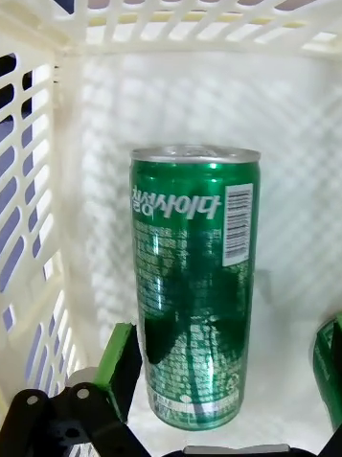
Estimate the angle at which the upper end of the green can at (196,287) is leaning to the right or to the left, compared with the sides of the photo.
right by 1°

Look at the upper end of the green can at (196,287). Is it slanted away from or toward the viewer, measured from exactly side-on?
toward

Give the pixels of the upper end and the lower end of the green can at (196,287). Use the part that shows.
(201,145) and (195,429)

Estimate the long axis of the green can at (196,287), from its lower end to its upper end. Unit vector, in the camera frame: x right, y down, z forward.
(0.01, -0.96, -0.30)

